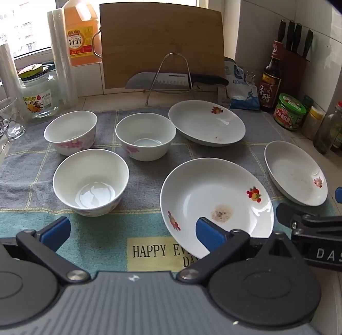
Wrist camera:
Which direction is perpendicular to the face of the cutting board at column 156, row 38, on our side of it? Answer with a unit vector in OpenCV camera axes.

(0.28, 0.45, -0.85)

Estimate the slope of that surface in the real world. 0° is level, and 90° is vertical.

71°.

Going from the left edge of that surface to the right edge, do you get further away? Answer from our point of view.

Yes.

